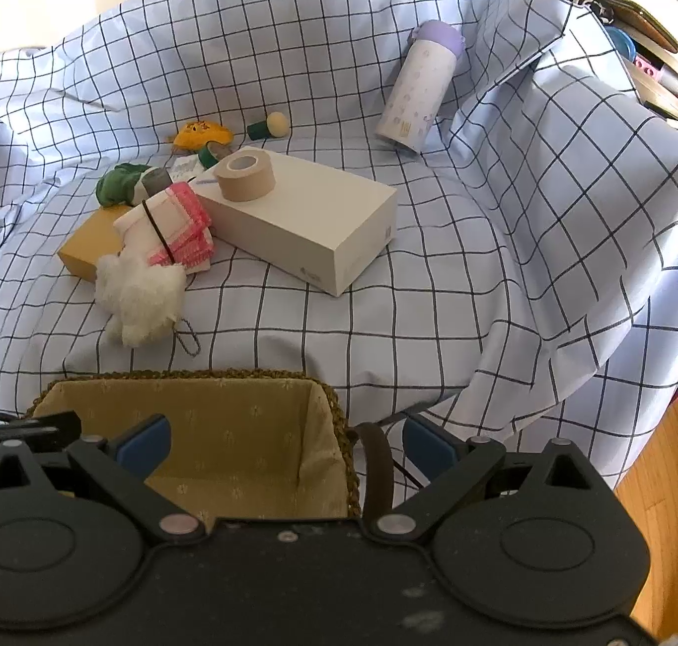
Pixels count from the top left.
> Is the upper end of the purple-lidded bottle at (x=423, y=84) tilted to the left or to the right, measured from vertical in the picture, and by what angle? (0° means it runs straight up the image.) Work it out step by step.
Ends: upper (x=444, y=22); lower (x=399, y=147)
Result: 20 degrees to the right
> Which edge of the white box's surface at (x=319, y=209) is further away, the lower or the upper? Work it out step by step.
Normal (right, down, forward): x=-0.03, y=-0.58, z=-0.82
Result: The upper edge
